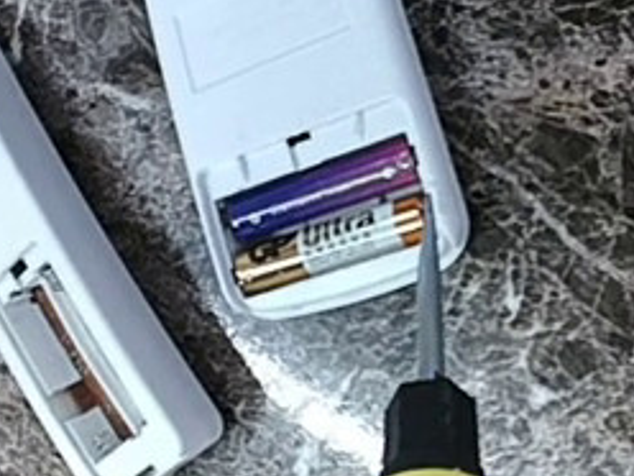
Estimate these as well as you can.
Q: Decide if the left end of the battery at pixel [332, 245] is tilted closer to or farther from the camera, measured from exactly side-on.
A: Farther
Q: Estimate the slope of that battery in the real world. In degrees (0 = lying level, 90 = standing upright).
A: 2°
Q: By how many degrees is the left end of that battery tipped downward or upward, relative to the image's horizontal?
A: 18° down
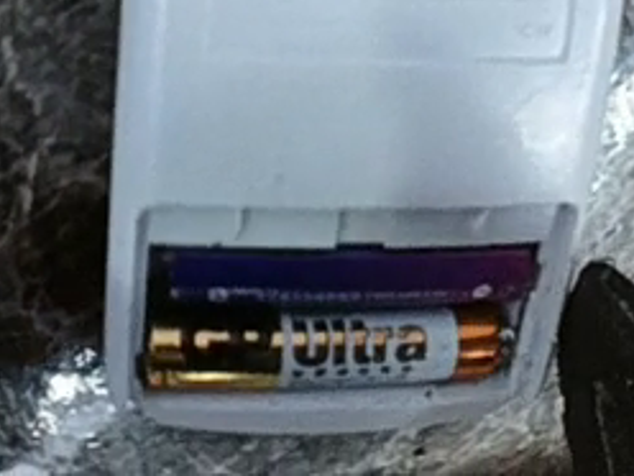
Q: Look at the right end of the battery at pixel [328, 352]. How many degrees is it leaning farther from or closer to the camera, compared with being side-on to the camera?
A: 14° farther
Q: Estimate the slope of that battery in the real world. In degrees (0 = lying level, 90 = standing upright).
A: 0°
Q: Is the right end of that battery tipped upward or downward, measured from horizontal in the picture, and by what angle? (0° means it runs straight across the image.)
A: 0°
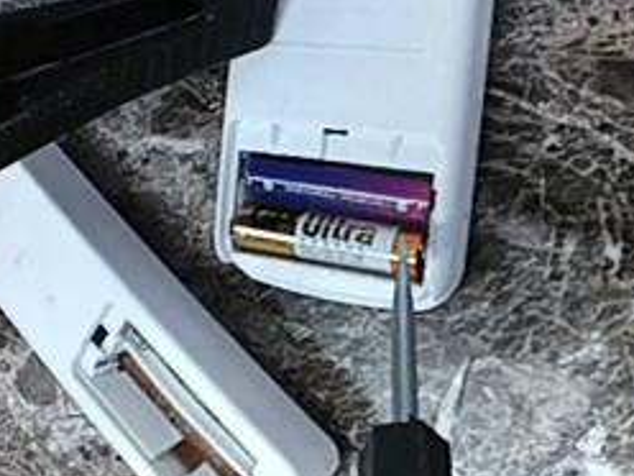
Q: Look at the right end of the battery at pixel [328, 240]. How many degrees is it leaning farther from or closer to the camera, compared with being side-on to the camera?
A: 26° closer
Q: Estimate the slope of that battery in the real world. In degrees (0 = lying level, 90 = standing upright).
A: 1°
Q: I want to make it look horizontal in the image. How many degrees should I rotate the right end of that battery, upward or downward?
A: Turn it 8° up
